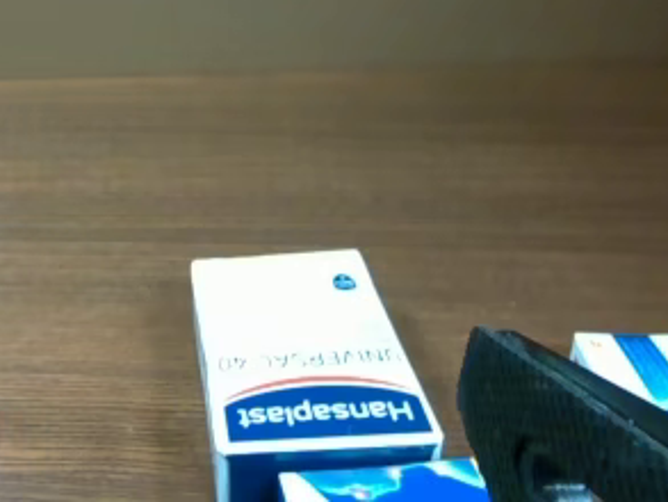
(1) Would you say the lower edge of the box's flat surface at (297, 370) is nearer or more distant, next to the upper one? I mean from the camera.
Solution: nearer
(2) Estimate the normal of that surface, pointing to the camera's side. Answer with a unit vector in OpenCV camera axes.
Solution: (0.07, -0.79, -0.61)
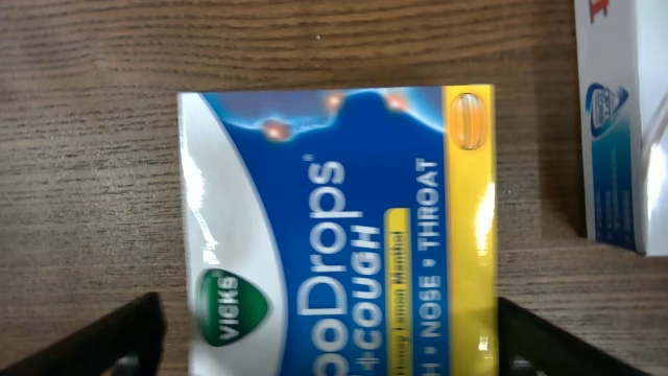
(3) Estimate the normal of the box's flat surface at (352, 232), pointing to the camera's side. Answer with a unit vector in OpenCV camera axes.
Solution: (-0.03, -0.01, -1.00)
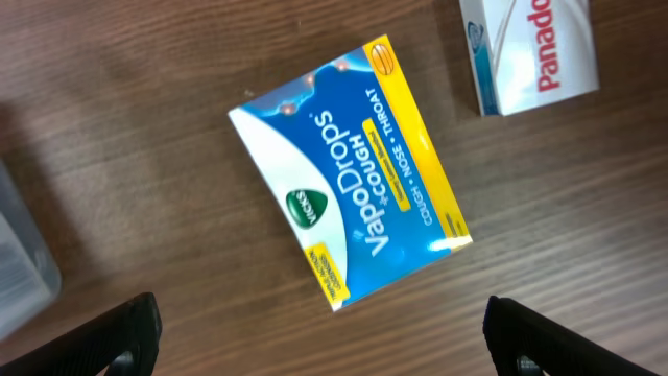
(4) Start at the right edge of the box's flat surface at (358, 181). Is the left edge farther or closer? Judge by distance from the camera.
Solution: closer
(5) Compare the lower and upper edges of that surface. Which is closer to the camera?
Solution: upper
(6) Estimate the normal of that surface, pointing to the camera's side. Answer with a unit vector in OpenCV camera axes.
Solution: (0.12, 0.16, -0.98)
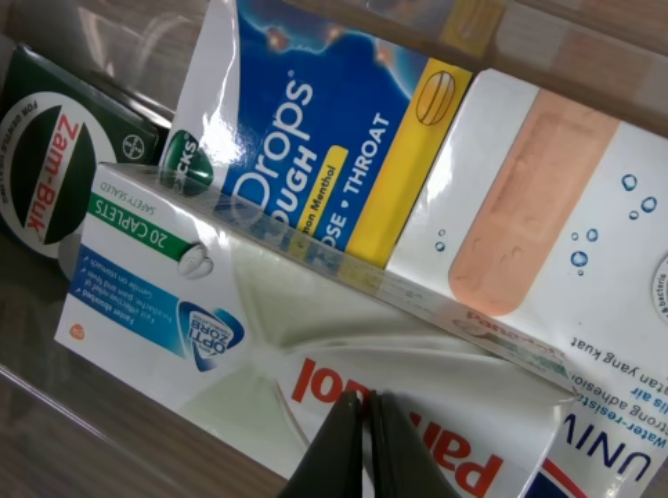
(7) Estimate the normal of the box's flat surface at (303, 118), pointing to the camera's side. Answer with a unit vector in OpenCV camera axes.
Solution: (-0.33, 0.02, -0.94)
